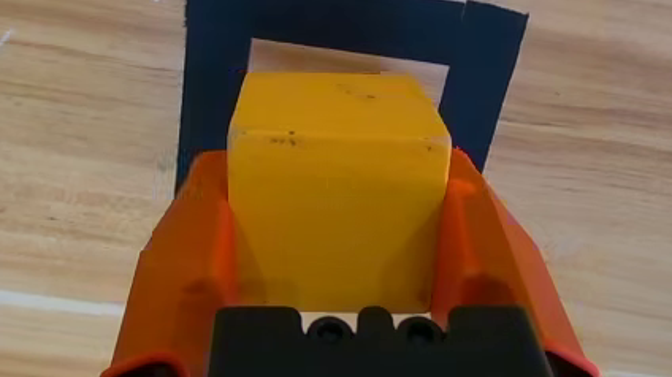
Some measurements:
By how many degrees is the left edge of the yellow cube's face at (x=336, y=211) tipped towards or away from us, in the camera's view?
3° towards us
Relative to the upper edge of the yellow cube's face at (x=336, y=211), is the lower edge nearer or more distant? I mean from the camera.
More distant
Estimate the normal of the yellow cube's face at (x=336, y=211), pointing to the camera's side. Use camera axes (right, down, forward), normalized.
(0.04, 0.48, -0.88)
